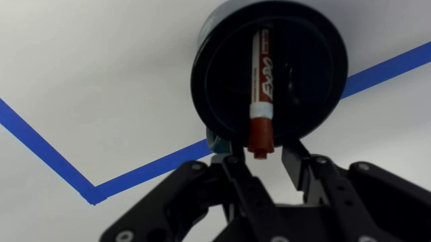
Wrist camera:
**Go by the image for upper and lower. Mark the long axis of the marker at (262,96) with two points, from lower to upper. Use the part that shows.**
(260,159) and (264,28)

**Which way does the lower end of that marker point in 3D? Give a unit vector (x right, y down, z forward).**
x=-0.08, y=0.96, z=-0.26

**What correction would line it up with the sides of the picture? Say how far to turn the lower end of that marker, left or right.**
turn it right by 2°

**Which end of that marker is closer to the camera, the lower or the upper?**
the lower end

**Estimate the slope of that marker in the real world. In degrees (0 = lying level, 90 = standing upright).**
46°

